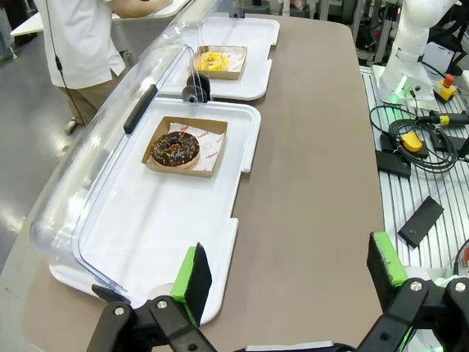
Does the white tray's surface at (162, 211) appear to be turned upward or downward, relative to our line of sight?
up
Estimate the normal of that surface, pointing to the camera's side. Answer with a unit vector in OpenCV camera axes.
(-0.06, -0.59, -0.80)
